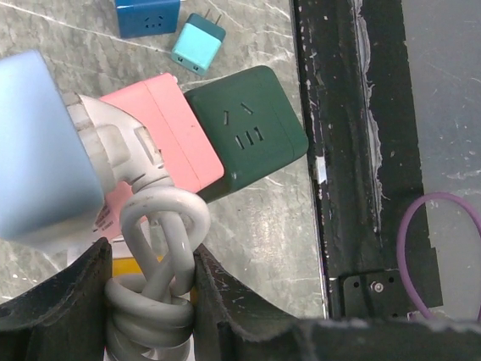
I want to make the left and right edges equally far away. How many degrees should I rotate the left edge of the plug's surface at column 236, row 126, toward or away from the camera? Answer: turn it away from the camera by 20 degrees
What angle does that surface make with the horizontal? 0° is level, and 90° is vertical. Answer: 8 degrees
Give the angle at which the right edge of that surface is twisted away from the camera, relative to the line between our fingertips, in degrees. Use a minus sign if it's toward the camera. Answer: 9
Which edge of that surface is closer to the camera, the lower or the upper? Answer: lower
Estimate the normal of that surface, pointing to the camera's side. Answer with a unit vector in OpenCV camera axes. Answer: (0.34, -0.17, -0.93)
